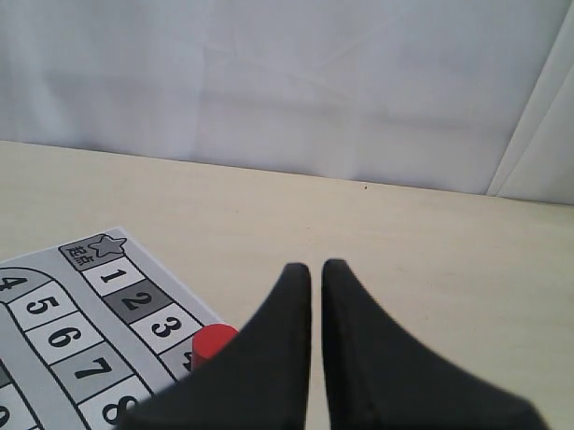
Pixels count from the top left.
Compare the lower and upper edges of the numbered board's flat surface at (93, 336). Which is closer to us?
The lower edge
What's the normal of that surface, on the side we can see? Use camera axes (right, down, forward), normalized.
[0.11, -0.87, -0.49]
